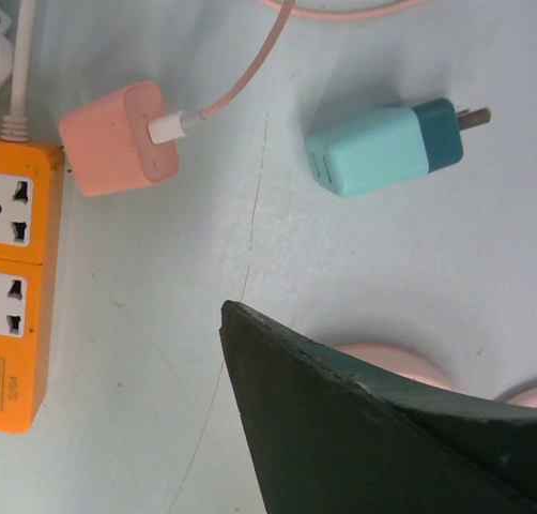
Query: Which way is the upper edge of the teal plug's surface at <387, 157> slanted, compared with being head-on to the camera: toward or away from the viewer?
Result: toward the viewer
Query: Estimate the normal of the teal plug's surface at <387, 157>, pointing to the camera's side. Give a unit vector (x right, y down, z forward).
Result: (0.05, 0.35, -0.94)
